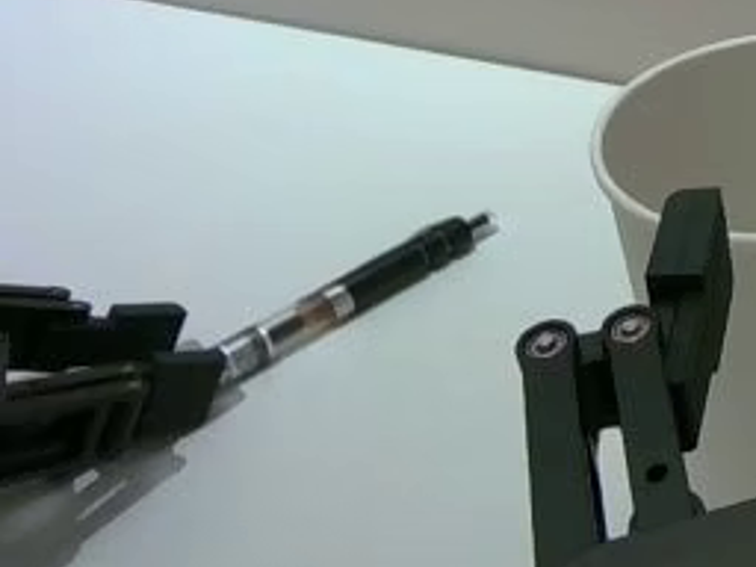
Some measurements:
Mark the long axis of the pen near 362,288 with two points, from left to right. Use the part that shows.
216,369 and 491,216
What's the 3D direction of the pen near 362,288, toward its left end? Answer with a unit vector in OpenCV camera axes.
x=-0.81, y=0.44, z=-0.39
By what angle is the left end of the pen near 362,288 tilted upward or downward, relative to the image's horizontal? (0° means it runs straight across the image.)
29° down
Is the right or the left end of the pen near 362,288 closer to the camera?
left
